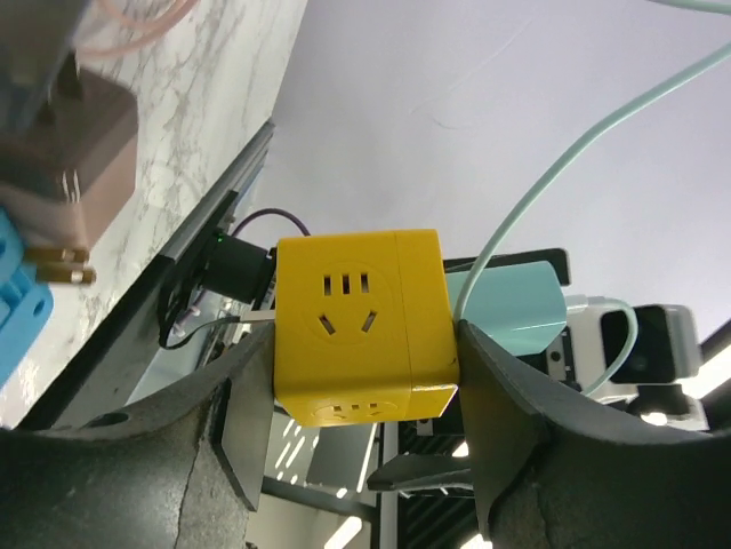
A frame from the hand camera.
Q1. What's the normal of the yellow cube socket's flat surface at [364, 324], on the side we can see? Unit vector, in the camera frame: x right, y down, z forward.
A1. (0.00, -0.48, -0.88)

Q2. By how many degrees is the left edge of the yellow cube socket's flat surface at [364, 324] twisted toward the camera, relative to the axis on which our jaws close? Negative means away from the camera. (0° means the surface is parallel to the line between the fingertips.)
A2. 1

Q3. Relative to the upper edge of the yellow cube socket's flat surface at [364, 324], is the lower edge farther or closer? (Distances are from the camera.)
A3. closer

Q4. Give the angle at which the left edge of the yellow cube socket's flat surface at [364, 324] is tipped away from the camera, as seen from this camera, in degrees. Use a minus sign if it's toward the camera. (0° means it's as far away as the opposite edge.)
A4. 0

